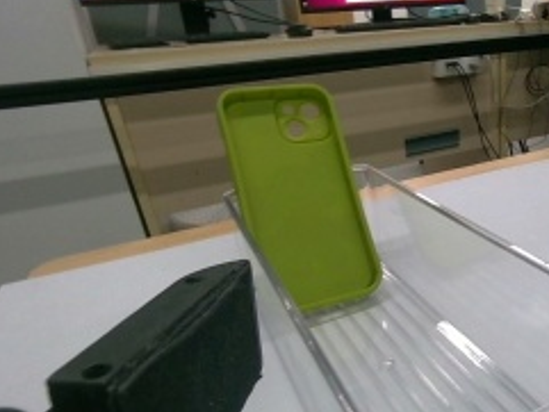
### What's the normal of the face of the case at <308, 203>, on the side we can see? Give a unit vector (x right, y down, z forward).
[0.05, -0.36, -0.93]

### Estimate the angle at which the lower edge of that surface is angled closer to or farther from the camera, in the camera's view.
Closer to the camera by 21°.

